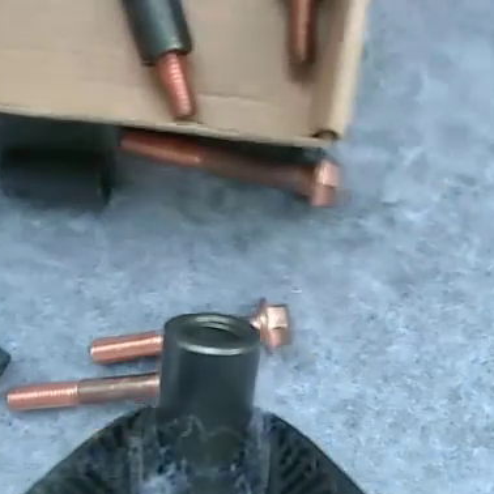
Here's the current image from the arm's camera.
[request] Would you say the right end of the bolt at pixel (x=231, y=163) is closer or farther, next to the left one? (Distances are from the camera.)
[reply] Closer.
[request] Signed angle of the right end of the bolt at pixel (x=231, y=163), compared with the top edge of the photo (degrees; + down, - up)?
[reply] 13
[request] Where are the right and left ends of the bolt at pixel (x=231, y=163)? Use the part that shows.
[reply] (x=338, y=188) and (x=121, y=138)
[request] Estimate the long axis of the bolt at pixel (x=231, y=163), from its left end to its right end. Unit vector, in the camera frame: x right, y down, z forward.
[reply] [0.97, 0.24, -0.10]
